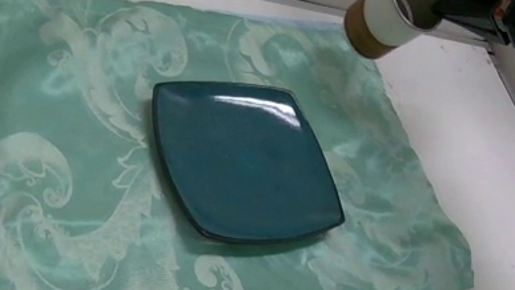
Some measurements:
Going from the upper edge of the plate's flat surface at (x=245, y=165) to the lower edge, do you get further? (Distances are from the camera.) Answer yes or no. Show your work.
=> Normal (right, down, forward): [0.45, -0.56, -0.69]
Result: no
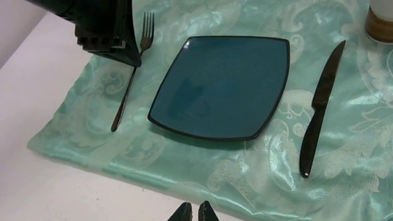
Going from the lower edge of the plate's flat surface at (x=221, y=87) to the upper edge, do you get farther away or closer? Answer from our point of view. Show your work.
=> Normal (right, down, forward): [-0.32, -0.58, -0.75]
Result: farther away
